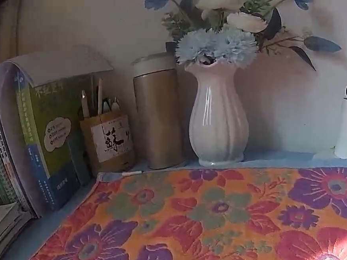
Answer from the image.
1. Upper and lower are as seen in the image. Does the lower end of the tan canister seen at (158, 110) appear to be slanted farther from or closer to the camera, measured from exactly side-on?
farther
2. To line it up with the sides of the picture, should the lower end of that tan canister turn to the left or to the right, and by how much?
turn it left by 9°
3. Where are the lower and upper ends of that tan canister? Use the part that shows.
(169, 167) and (151, 54)
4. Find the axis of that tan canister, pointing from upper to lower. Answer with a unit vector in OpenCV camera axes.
(0.18, 0.96, 0.23)
